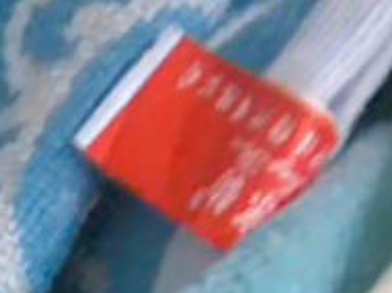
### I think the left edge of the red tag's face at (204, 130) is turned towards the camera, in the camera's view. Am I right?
Nope.

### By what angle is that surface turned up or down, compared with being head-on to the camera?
Up by 36°.

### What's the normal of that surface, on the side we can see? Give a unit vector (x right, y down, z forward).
x=-0.33, y=-0.55, z=-0.77

